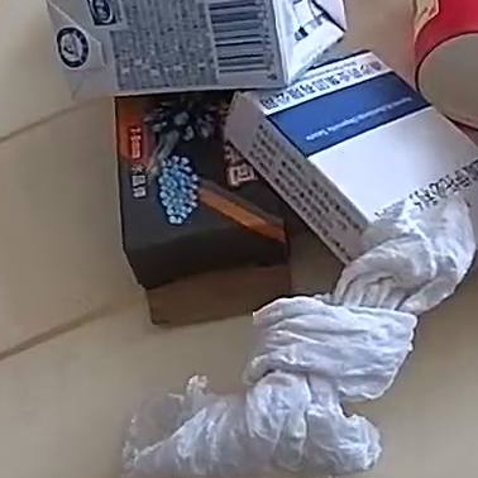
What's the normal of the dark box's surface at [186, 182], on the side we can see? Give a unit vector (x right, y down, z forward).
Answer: (-0.13, -0.54, -0.83)
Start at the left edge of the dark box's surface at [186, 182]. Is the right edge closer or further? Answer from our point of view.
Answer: closer
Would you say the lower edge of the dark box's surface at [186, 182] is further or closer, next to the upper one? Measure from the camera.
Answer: closer
